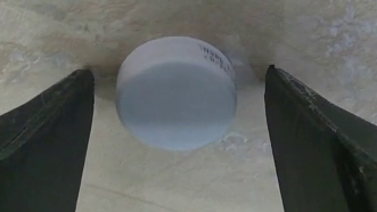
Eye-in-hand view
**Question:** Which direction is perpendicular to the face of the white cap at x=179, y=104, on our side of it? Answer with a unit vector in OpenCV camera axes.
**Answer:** [0.01, 0.62, -0.78]

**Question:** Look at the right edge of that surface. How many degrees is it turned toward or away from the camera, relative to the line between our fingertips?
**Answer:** 0 degrees

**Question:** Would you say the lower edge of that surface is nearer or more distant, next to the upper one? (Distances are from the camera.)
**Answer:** more distant

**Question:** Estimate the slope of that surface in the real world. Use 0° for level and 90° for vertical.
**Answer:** 3 degrees

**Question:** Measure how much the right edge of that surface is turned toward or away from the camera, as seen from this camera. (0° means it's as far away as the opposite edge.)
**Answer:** 0 degrees

